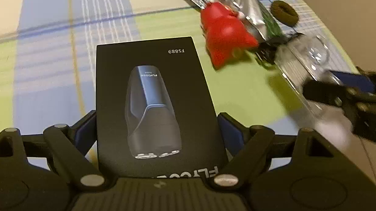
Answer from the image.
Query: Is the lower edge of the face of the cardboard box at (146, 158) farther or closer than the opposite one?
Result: closer
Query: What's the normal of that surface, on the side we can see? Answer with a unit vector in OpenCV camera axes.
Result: (0.08, -0.41, -0.91)
